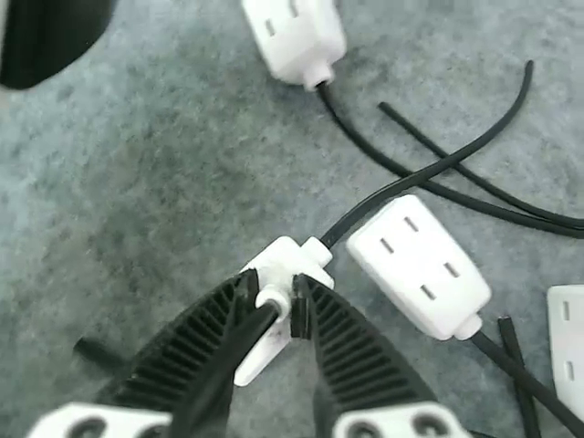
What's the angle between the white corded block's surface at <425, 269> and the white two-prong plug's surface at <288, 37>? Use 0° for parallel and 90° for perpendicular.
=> 32°
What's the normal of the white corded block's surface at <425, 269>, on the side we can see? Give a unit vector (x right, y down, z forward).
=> x=0.06, y=-0.09, z=-0.99
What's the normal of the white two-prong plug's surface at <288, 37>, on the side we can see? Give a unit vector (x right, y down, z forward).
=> x=-0.44, y=0.12, z=-0.89
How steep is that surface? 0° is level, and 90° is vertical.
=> 32°
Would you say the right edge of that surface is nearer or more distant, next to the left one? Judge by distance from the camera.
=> nearer
